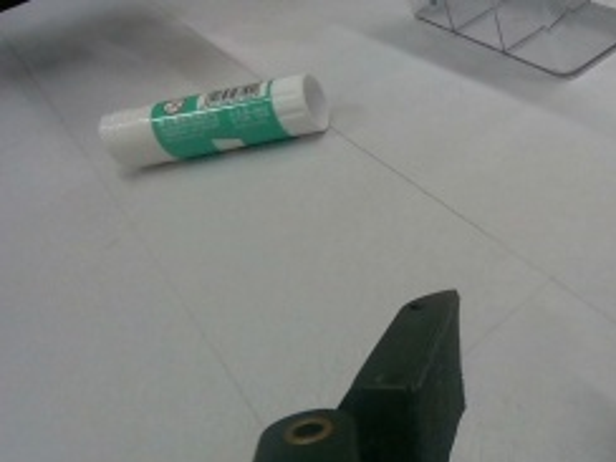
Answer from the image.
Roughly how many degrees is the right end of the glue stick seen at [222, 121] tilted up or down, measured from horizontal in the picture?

11° up.

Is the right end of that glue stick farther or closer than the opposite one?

Closer.

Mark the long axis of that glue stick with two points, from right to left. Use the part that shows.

[326, 100] and [103, 145]

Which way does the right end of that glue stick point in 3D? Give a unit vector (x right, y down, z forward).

[0.88, -0.19, -0.44]

